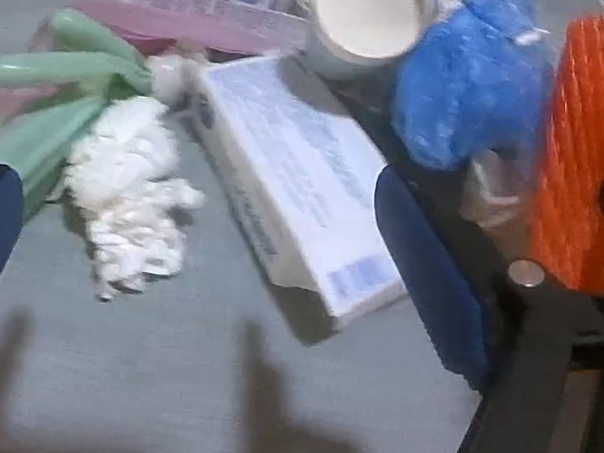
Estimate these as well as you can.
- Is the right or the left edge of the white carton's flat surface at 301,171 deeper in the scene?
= the right edge
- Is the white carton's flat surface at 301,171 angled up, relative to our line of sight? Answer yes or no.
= yes
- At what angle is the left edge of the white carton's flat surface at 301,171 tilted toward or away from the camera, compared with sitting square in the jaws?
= 2 degrees toward the camera
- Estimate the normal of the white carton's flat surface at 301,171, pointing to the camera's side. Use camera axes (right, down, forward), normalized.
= [0.20, -0.52, -0.83]
